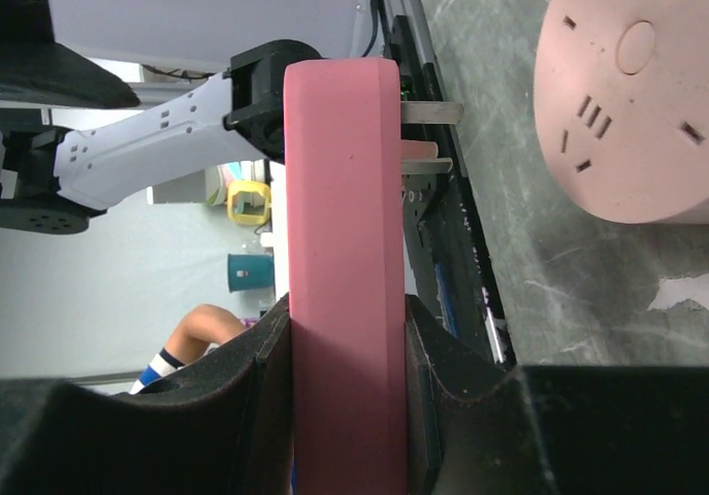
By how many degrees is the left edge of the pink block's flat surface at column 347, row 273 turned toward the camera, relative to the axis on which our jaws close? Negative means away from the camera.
3

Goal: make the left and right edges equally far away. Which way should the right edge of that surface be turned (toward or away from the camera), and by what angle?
Turn it 1° away from the camera.

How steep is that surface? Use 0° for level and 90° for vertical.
80°.

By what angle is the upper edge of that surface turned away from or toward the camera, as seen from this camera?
3° toward the camera.

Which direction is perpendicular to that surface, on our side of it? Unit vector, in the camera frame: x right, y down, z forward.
(0.00, 0.00, -1.00)

